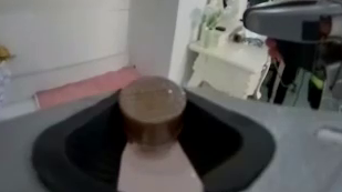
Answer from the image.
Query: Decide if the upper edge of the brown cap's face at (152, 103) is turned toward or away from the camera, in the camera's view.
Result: away from the camera
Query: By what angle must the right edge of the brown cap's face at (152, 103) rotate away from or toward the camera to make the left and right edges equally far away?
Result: turn it toward the camera by 3°
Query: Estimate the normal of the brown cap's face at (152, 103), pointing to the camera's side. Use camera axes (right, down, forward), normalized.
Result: x=0.11, y=-0.63, z=-0.77
